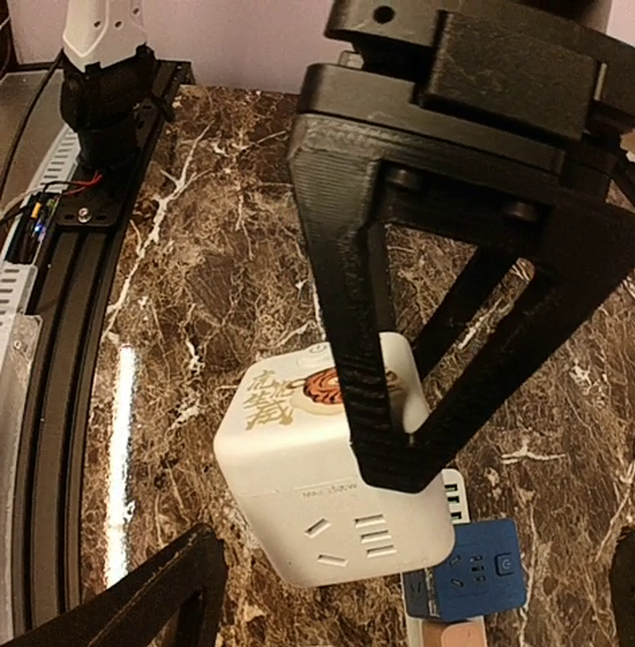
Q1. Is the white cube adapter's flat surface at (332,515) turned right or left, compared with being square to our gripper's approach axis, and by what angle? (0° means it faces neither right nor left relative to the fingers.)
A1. 5° right

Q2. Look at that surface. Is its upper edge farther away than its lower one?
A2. no

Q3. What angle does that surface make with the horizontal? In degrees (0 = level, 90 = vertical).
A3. 49°

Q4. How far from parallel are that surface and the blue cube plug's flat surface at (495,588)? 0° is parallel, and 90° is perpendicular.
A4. 52°

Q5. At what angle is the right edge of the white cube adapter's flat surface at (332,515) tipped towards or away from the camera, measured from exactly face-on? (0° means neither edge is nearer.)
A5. 6° towards the camera

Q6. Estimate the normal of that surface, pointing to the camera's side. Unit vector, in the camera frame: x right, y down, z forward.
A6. (-0.12, 0.30, -0.95)

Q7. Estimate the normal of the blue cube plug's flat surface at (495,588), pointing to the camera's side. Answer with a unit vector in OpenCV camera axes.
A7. (0.17, -0.51, -0.84)

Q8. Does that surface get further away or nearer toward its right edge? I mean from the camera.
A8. further away

